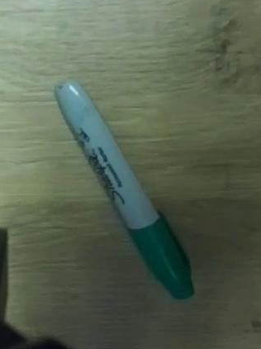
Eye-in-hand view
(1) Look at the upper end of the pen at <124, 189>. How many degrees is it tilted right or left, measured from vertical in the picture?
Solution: 30° left
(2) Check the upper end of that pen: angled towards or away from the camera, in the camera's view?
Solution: Towards
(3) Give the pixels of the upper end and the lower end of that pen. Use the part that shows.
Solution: <62, 82> and <187, 299>
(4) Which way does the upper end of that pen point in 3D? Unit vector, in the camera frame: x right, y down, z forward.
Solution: x=-0.47, y=-0.83, z=-0.29
